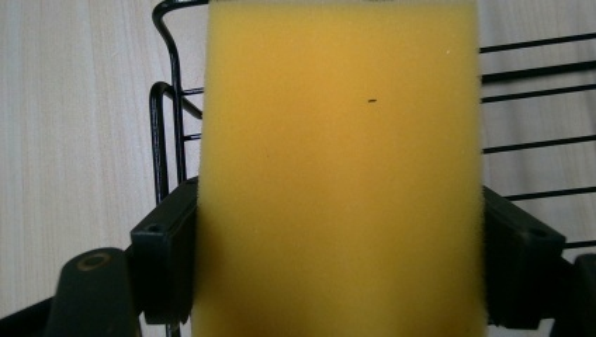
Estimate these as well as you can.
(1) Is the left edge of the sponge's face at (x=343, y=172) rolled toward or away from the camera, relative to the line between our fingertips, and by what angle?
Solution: 0°.
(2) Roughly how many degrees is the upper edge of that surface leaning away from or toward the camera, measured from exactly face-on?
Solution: Toward by 1°.
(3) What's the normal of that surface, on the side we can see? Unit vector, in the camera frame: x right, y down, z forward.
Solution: [0.02, 0.00, -1.00]
